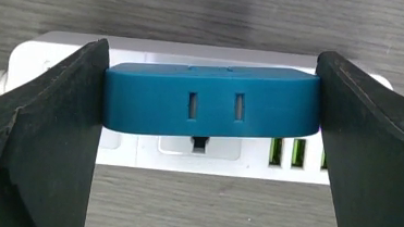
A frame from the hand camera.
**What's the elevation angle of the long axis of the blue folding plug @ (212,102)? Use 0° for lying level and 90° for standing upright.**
3 degrees.

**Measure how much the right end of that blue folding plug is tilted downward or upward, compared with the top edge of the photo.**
3 degrees down.

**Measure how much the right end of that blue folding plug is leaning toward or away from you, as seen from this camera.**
4 degrees away.

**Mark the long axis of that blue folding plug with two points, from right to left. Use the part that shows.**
(319,107) and (103,96)

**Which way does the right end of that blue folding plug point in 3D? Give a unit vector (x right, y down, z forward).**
[1.00, 0.05, 0.04]

